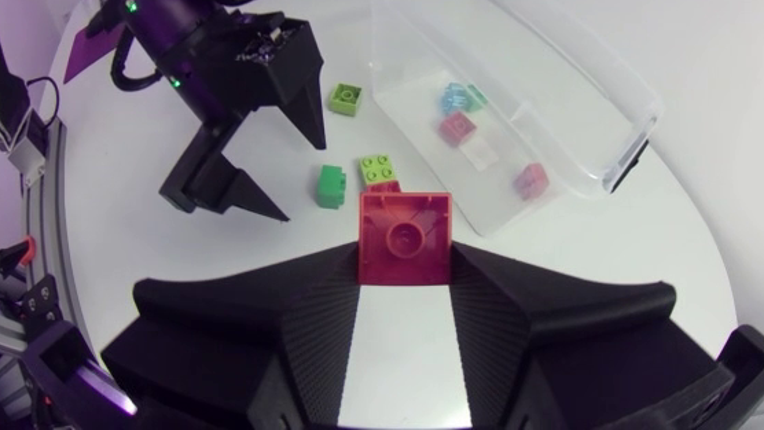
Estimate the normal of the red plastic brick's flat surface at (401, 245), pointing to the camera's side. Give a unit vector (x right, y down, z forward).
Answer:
(-0.06, -0.07, -1.00)
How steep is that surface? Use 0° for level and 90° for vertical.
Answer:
21 deg
